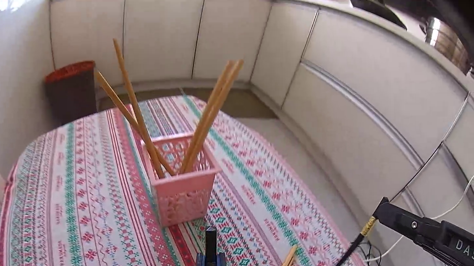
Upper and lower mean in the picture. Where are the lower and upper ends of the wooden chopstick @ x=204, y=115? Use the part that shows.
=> x=180, y=172 and x=231, y=60
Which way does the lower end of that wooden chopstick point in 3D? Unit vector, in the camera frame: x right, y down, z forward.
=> x=-0.41, y=0.91, z=-0.08
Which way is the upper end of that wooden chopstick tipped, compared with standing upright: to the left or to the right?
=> to the right
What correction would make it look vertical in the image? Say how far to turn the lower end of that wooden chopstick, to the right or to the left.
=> turn it 24 degrees to the right
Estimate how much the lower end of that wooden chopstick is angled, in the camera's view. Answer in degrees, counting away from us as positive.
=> -6
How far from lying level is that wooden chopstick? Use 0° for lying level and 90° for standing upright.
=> 52 degrees
